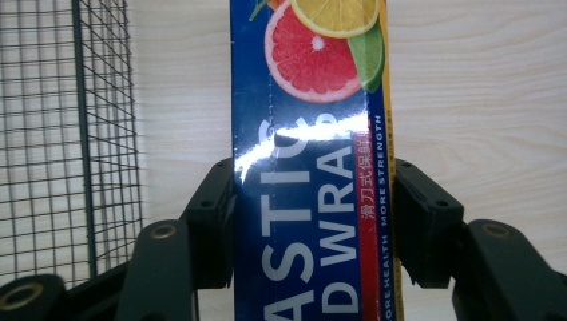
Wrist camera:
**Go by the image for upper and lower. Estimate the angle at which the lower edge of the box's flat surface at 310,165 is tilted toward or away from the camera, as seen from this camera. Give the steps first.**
Normal (right, down, forward): x=-0.02, y=-0.11, z=-0.99
Result: 5 degrees toward

